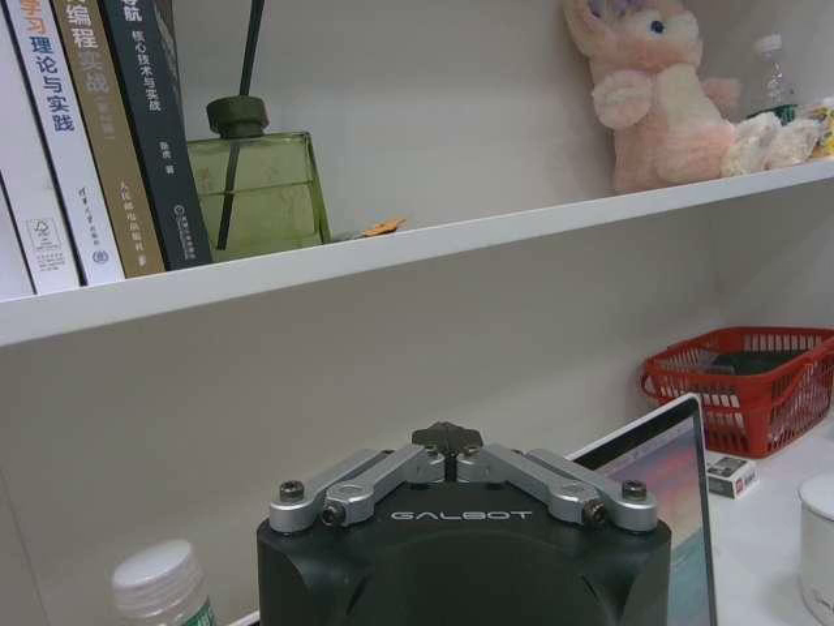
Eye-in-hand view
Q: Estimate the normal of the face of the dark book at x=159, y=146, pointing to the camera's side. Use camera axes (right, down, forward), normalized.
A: x=0.50, y=0.01, z=-0.86
